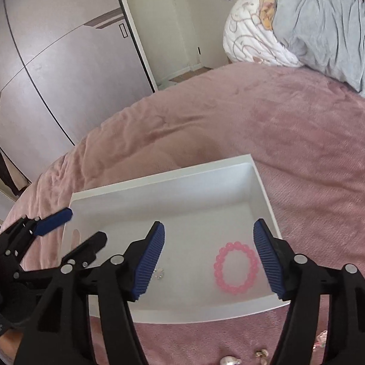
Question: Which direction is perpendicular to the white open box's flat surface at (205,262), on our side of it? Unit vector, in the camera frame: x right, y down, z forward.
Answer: [-0.26, -0.56, -0.79]

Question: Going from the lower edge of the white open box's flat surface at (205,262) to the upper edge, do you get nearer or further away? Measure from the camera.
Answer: Further away

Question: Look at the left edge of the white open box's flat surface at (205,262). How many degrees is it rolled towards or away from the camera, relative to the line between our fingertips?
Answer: Away from the camera by 9°

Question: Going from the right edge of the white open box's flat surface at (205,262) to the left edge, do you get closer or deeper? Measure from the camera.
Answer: Deeper

